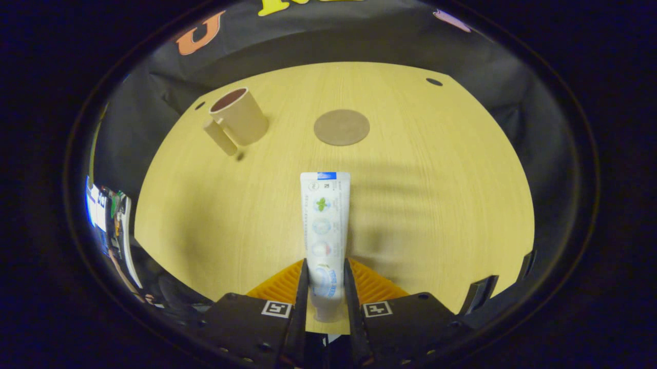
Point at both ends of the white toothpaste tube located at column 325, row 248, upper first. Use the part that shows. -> column 325, row 172 and column 326, row 321
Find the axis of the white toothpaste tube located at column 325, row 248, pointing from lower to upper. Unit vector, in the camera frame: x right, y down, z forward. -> x=0.00, y=-1.00, z=0.07
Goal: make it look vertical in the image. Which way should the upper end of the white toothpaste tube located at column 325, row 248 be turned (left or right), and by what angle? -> 0°
